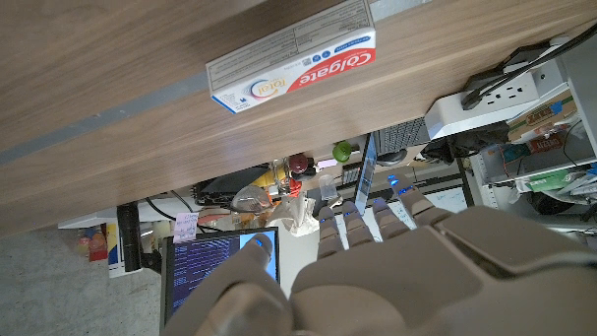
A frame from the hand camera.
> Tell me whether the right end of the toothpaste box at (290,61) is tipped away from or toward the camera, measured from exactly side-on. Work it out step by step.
Ends: right (373,26); left (210,94)
Axis, left to right (right, down, forward): [0.93, -0.26, -0.25]
Result: Toward.
